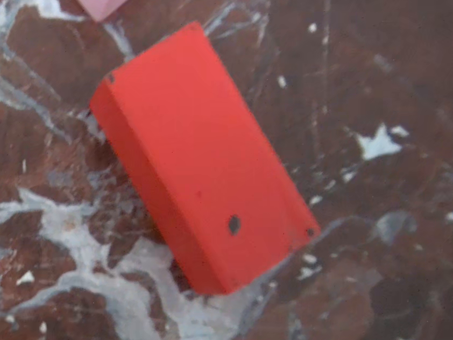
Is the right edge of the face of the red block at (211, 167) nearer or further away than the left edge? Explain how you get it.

Normal (right, down, forward): [0.54, -0.23, -0.81]
Result: Further away

